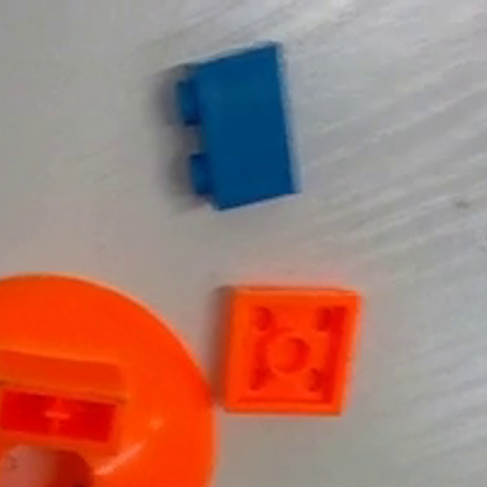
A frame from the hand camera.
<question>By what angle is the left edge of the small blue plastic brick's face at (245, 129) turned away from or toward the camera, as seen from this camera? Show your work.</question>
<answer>Normal (right, down, forward): [0.15, 0.14, -0.98]
Result: 9 degrees toward</answer>
